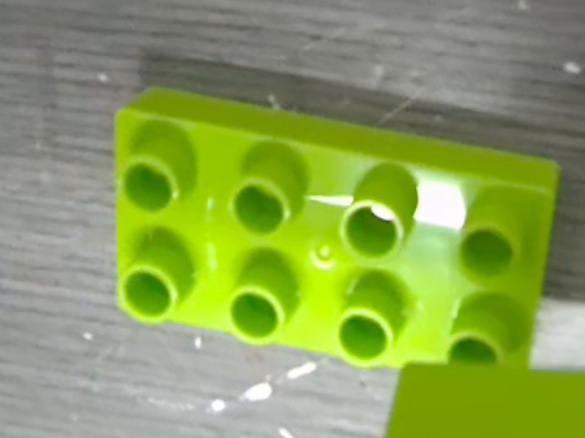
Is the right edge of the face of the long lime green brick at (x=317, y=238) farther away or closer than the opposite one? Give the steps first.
Normal (right, down, forward): x=-0.37, y=0.40, z=-0.84
Result: Closer
